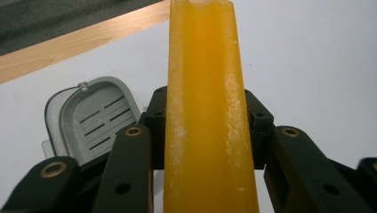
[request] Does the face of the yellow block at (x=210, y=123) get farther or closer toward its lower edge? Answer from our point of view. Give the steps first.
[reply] Normal (right, down, forward): [-0.01, -0.33, -0.94]
Result: closer
